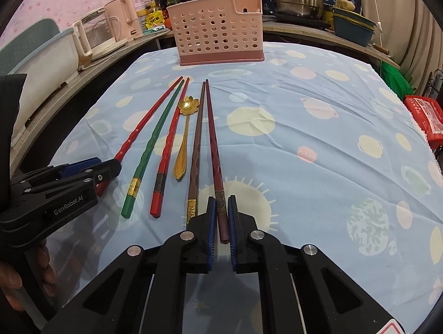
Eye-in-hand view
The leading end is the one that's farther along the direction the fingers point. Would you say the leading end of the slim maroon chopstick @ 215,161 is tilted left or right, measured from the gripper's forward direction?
Left.
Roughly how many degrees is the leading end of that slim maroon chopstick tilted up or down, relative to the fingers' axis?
35° up.
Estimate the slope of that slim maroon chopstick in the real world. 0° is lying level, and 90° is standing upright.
1°.
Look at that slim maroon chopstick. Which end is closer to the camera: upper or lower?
Lower.
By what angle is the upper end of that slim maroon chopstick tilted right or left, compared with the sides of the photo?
7° left.
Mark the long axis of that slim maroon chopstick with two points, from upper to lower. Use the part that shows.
206,79 and 225,243
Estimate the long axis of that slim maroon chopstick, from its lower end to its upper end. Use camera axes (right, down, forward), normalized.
x=-0.11, y=-0.79, z=0.61
